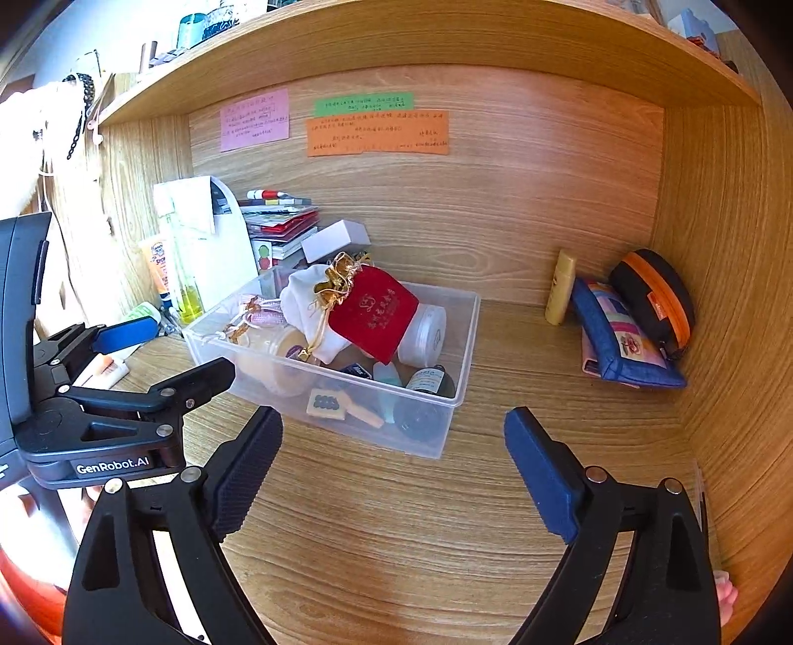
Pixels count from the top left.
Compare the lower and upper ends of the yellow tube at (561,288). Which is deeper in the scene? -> The lower end.
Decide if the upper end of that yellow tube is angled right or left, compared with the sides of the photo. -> Right.
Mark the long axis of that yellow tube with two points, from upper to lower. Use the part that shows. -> (569,251) and (552,325)
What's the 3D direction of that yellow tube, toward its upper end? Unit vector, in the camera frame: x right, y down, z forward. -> (-0.01, -0.85, -0.52)
